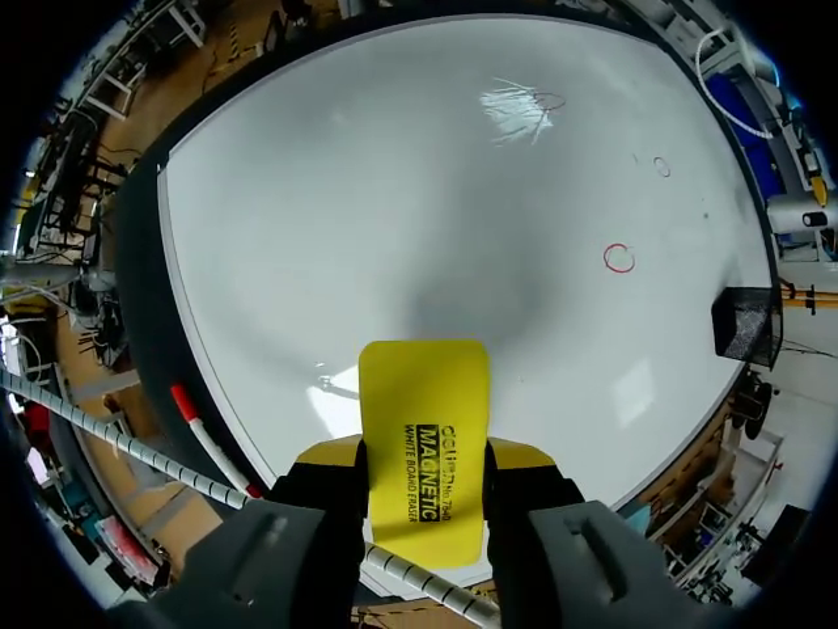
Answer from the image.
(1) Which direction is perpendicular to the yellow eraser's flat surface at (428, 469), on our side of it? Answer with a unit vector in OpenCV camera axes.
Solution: x=-0.03, y=-0.10, z=-0.99
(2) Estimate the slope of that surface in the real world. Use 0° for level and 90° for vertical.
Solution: 8°.
